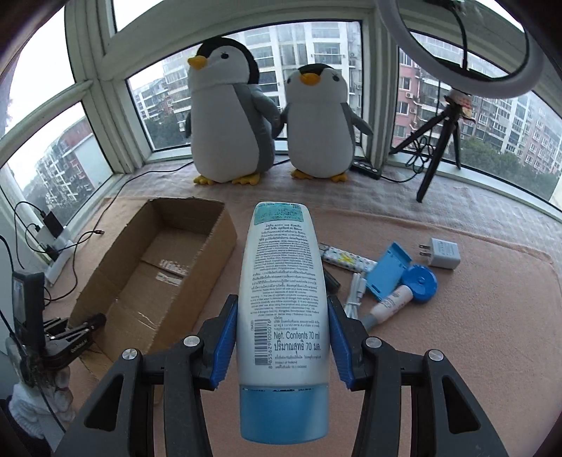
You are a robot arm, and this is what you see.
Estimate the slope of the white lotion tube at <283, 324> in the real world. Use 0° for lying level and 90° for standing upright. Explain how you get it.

Ends: lower <283, 444>; upper <283, 202>
Axis, upper to lower (right, down, forward): [-0.01, 0.81, -0.58]
Up: [-0.11, -0.70, -0.71]
Result: 9 degrees.

